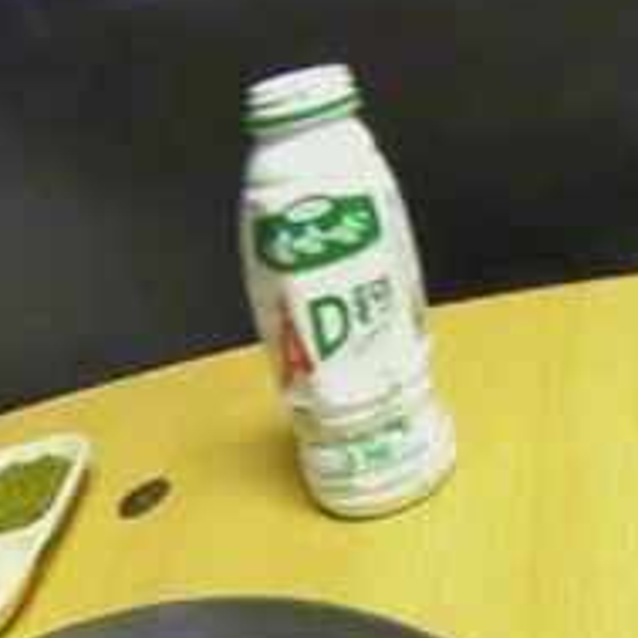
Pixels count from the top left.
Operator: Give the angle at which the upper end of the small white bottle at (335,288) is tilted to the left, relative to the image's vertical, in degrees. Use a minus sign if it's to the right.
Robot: 14
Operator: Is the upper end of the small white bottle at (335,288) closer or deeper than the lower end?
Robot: Closer.
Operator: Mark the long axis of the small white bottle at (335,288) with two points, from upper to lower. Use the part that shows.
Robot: (293,71) and (401,506)
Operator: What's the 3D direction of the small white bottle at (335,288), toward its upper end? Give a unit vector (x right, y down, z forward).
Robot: (-0.28, -0.93, -0.25)
